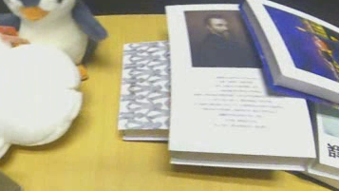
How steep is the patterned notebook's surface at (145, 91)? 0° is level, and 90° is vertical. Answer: 8 degrees
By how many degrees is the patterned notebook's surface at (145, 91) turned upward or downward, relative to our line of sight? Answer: 40 degrees up
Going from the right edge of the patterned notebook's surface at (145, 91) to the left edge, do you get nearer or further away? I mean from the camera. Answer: further away
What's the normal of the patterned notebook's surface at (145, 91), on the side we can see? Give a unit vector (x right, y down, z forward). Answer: [-0.11, -0.63, -0.77]
